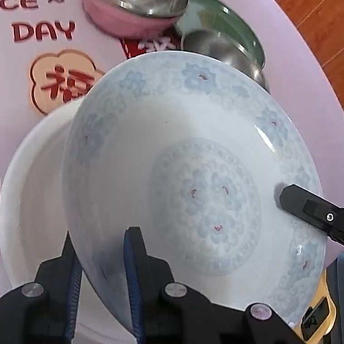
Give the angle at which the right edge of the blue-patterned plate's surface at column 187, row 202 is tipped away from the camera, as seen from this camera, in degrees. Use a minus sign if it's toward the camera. 33
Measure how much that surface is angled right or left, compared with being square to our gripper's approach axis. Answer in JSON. {"direction": "right", "degrees": 16}
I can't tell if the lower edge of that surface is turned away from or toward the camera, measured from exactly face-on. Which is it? Toward.
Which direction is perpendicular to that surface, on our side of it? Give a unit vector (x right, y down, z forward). [0.48, -0.25, -0.84]
